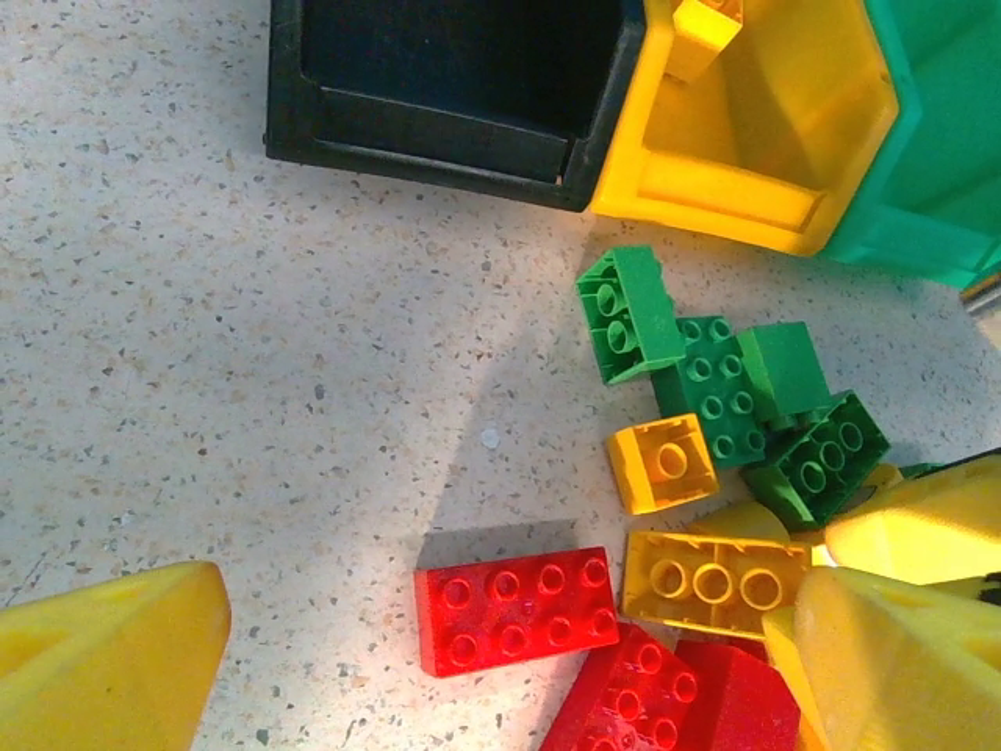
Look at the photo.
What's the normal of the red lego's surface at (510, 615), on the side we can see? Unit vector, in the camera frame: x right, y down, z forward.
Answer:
(0.36, -0.26, -0.89)
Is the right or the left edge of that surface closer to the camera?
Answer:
the left edge
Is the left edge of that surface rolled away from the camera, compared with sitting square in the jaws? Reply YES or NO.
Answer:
NO
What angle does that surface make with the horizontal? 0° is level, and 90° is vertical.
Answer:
2°
